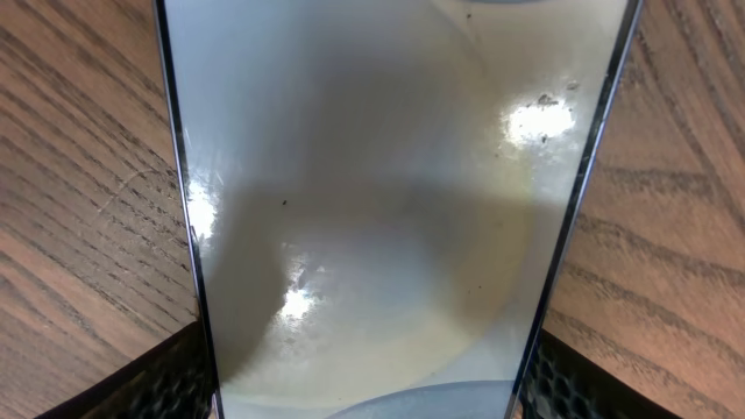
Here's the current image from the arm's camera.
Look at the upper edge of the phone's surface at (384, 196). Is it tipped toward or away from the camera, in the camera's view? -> Toward.
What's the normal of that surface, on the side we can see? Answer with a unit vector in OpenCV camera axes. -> (-0.01, 0.35, -0.94)
